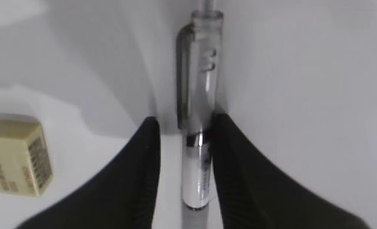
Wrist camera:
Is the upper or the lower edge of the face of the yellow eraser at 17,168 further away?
Lower
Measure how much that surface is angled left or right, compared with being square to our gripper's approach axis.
5° left
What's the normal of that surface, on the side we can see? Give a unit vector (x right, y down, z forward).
(-0.06, 0.52, -0.85)
